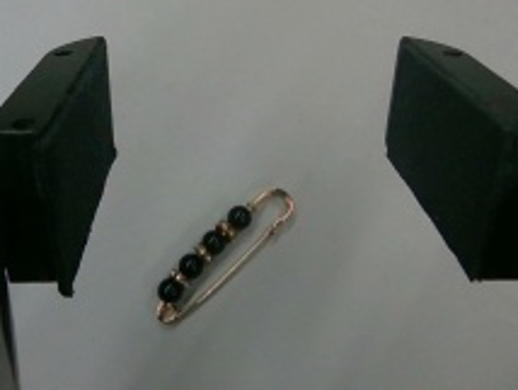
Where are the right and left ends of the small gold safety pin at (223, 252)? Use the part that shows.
(287, 192) and (155, 314)
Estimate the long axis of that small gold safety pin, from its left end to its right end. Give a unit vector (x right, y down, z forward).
x=0.72, y=-0.64, z=0.27
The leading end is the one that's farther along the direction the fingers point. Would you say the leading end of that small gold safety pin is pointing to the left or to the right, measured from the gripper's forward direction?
Right
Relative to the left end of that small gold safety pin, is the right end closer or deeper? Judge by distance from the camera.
Deeper
